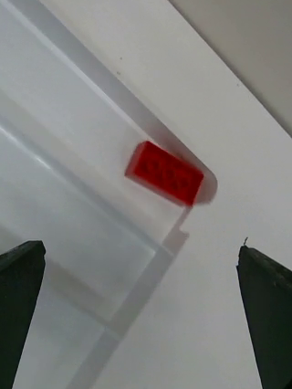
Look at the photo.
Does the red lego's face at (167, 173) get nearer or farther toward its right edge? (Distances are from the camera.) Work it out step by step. Normal (right, down, forward): x=0.37, y=0.07, z=-0.93
Result: farther
